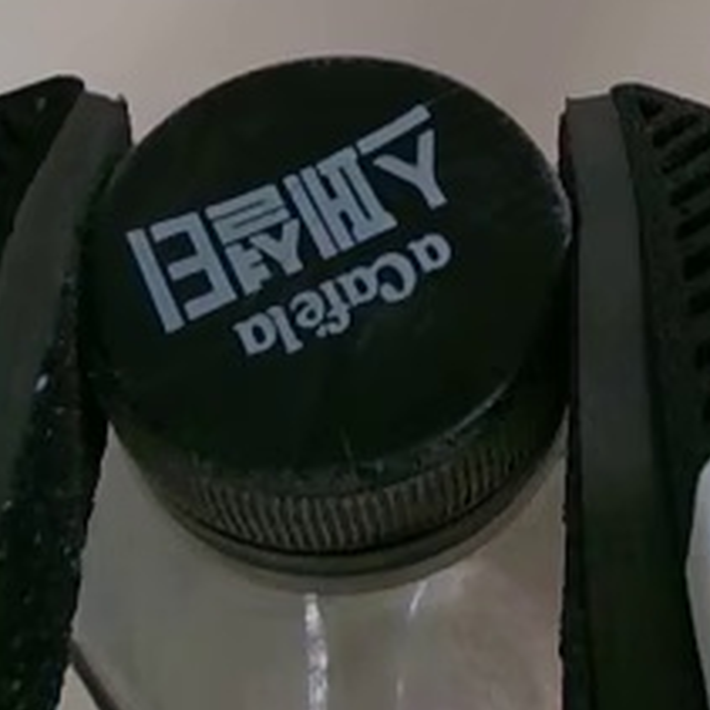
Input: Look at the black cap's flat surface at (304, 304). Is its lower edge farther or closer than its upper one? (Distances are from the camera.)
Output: Closer.
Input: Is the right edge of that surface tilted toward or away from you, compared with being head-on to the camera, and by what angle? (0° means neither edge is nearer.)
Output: 8° toward.
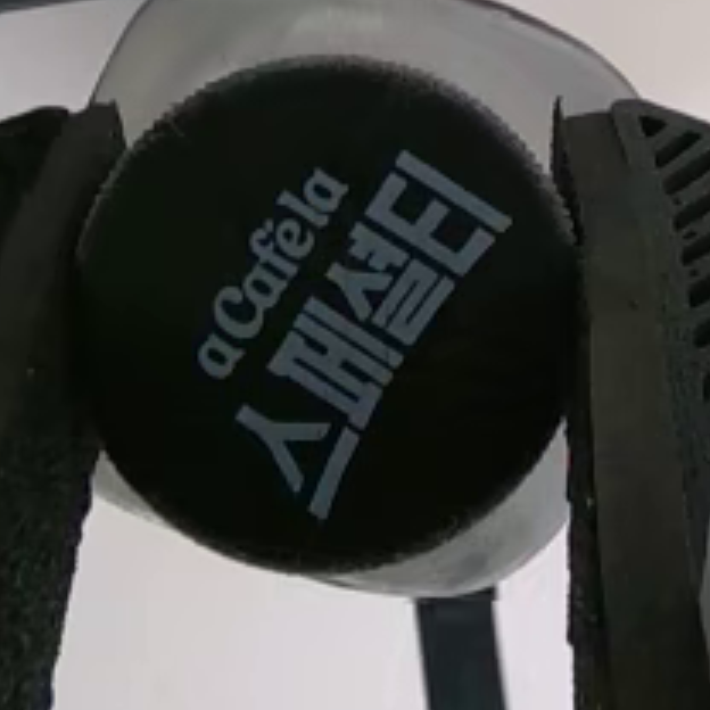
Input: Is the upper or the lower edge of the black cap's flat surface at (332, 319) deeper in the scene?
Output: Lower.
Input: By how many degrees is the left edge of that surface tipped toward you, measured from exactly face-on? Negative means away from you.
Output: -6
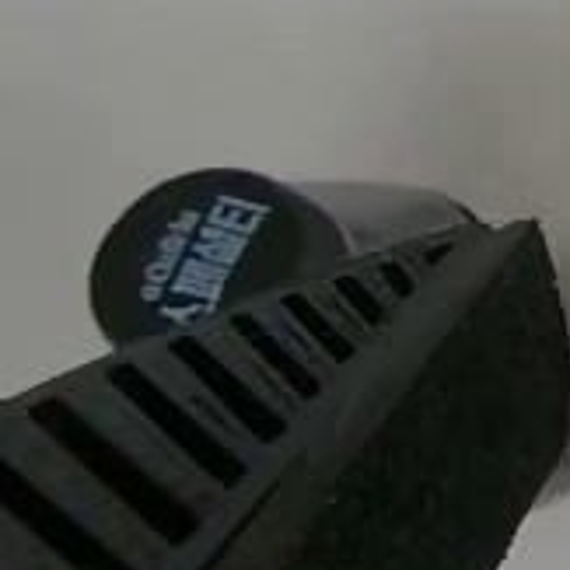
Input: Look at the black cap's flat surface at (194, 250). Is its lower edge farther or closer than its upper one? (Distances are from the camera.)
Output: Closer.
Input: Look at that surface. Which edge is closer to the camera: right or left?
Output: Right.
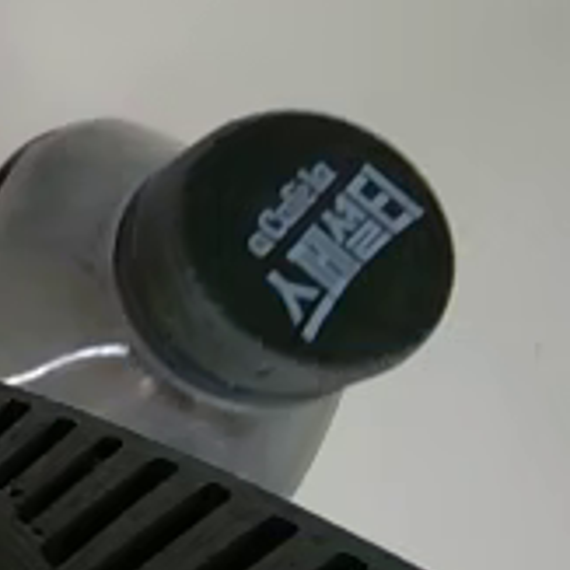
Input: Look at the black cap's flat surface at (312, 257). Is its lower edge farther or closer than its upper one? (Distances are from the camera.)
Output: Closer.
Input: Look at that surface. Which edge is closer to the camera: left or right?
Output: Left.
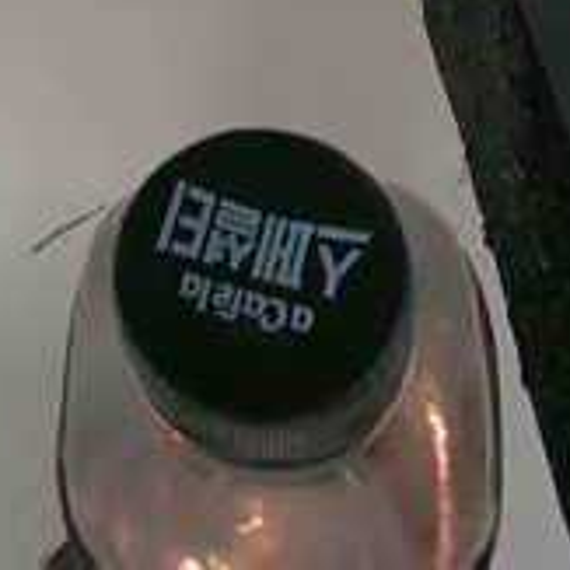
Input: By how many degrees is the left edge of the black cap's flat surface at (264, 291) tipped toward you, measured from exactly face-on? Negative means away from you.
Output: -4
